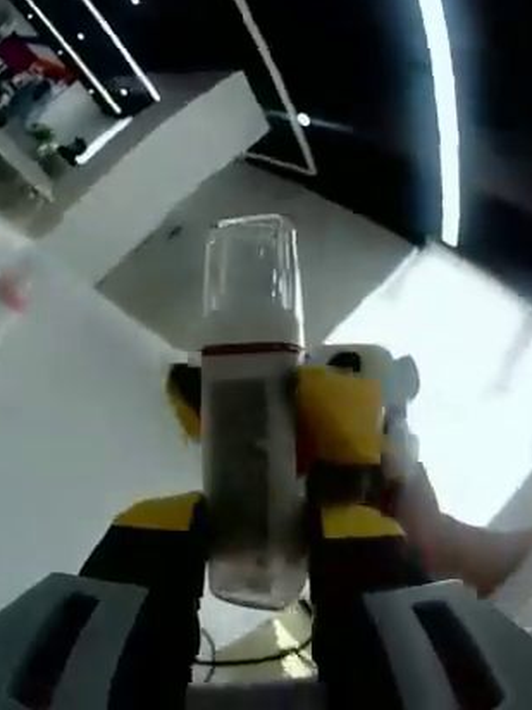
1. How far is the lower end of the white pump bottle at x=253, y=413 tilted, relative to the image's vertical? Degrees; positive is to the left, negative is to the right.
-1
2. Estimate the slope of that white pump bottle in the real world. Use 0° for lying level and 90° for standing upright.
43 deg
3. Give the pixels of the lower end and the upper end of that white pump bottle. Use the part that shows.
x=256, y=609 and x=251, y=214
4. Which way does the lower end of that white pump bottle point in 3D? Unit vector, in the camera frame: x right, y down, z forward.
[0.02, 0.99, -0.14]
